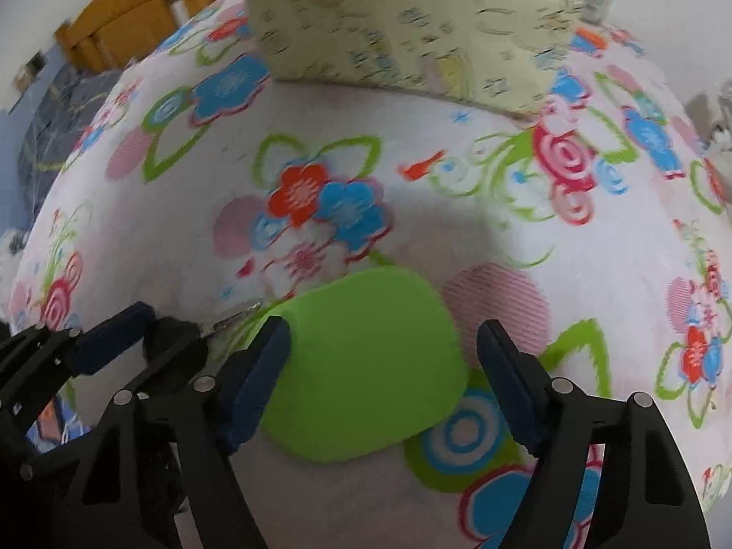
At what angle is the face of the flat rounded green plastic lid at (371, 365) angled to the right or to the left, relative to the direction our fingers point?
0°

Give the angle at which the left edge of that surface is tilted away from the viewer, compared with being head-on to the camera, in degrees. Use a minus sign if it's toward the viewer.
3

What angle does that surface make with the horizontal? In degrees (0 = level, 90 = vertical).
3°

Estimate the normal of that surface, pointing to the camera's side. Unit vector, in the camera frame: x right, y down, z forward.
x=-0.06, y=-0.27, z=-0.96

